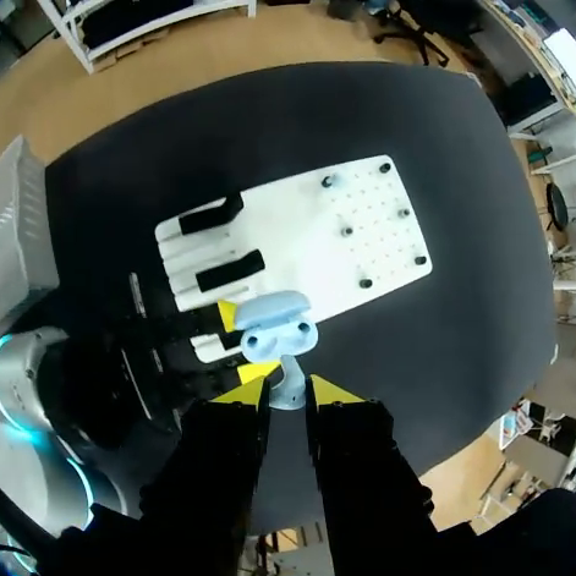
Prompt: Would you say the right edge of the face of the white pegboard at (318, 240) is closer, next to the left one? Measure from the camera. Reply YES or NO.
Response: NO

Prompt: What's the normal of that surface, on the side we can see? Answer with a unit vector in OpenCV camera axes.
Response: x=0.10, y=0.01, z=-0.99

